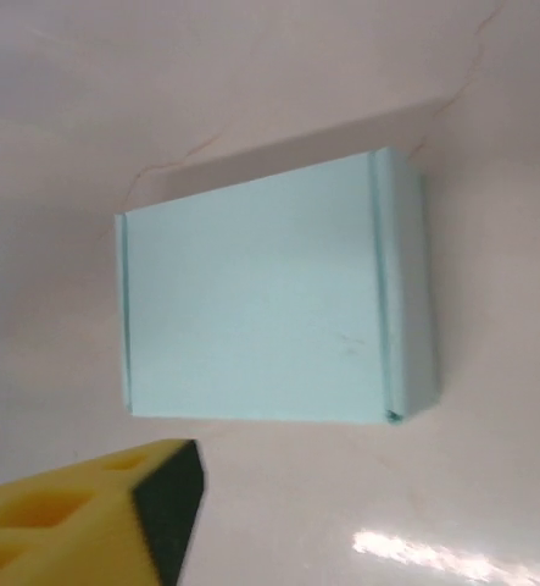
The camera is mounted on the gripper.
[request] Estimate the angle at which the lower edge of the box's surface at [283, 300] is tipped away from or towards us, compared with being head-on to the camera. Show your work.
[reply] Normal (right, down, forward): x=-0.63, y=-0.03, z=-0.78
Result: 1 deg towards
